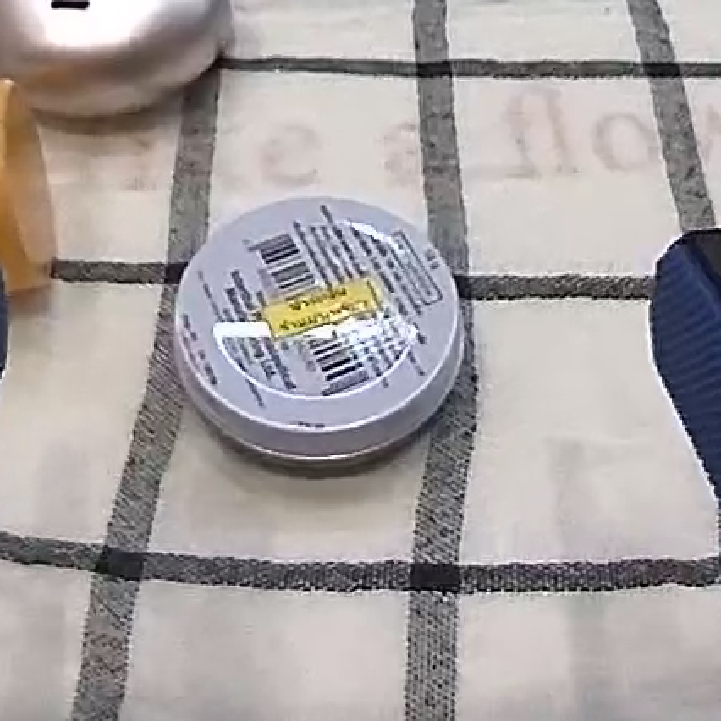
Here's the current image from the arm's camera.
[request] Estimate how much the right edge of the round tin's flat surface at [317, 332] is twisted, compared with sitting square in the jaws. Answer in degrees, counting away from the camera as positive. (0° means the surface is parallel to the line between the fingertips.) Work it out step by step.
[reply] Normal (right, down, forward): [0.01, -0.48, -0.88]
Line between the fingertips: [1.00, 0.00, 0.04]
Result: -1
